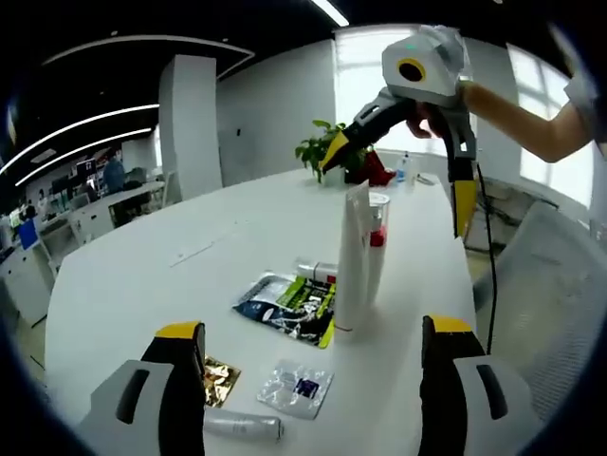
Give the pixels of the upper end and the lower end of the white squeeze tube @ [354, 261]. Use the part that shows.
[358, 181] and [345, 341]
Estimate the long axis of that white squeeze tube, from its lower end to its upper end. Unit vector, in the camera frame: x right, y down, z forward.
(-0.06, -0.91, -0.41)
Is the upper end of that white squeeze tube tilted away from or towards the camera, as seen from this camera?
towards the camera
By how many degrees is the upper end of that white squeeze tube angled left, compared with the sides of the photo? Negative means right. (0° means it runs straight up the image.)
-5
